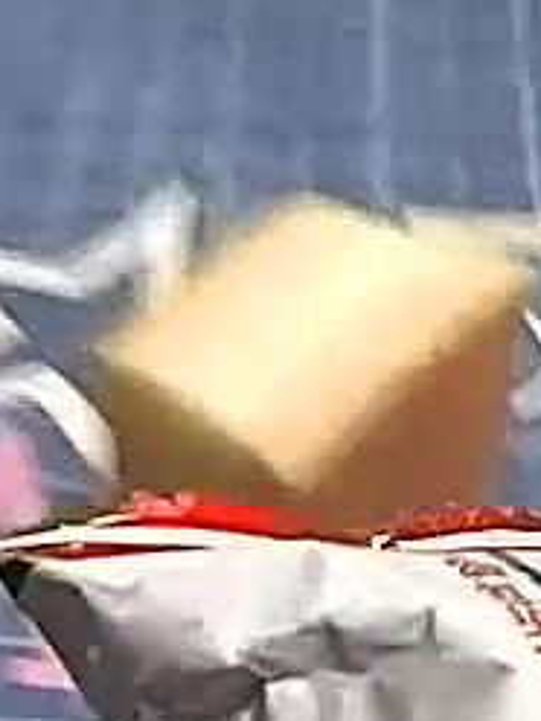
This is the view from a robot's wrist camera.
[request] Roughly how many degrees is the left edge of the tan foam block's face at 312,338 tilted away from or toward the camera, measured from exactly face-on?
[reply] 1 deg toward the camera.
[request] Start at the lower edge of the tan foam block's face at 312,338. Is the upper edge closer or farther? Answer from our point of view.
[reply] Farther.
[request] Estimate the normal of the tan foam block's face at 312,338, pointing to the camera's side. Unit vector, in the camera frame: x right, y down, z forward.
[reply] x=-0.01, y=-0.72, z=-0.69
